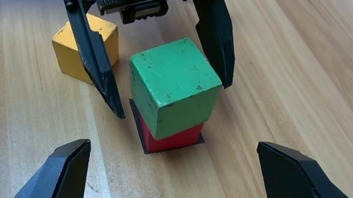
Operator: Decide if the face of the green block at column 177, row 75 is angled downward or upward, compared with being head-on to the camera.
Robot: up
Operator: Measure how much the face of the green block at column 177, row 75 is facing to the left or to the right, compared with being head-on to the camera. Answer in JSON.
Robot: {"direction": "right", "degrees": 7}
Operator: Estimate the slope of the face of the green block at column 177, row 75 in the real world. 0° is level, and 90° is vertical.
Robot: 1 degree
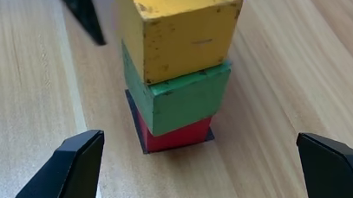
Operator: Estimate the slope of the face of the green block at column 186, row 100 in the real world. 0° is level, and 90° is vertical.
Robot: 90 degrees
